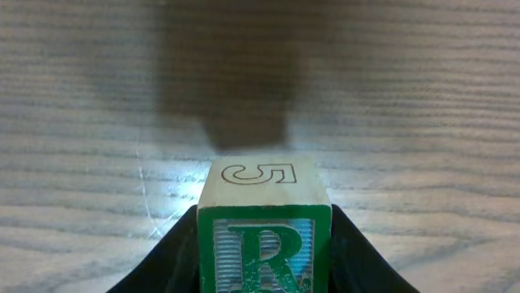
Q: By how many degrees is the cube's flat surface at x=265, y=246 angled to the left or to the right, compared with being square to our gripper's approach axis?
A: 2 deg to the right
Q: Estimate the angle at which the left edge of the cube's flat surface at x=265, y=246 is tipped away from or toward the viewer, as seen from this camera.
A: 3 deg toward the viewer
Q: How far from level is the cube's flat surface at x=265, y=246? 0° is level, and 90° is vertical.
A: 5 deg
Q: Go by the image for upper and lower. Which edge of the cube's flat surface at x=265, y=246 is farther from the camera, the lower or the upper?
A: the lower edge
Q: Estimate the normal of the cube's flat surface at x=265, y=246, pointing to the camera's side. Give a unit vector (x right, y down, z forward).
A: [0.04, 0.24, -0.97]
